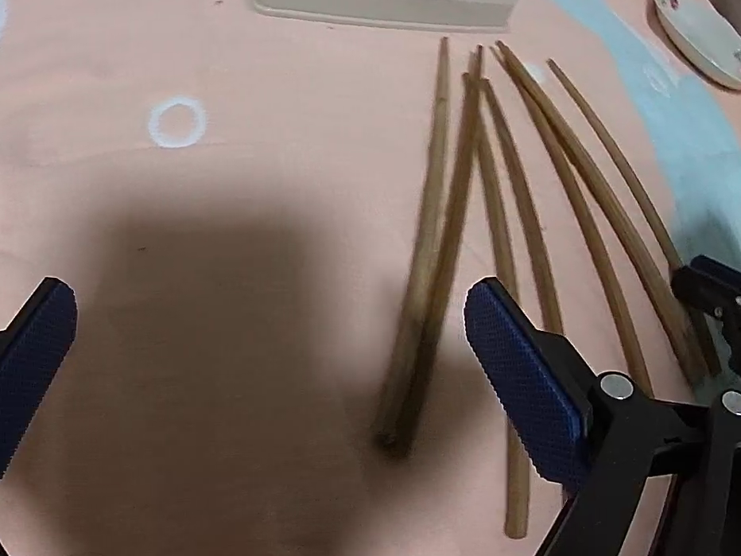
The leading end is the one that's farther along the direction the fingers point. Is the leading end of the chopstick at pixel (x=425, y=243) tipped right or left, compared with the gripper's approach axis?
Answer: right
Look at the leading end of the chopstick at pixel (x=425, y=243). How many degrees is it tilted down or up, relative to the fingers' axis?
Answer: up by 30 deg
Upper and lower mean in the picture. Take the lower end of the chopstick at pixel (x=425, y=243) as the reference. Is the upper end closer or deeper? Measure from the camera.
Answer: deeper
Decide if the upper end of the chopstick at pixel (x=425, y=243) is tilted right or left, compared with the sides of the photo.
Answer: right
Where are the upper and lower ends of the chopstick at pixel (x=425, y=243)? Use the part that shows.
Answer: (x=446, y=37) and (x=383, y=445)
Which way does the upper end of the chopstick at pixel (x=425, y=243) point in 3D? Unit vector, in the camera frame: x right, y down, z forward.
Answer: x=0.19, y=-0.84, z=0.51
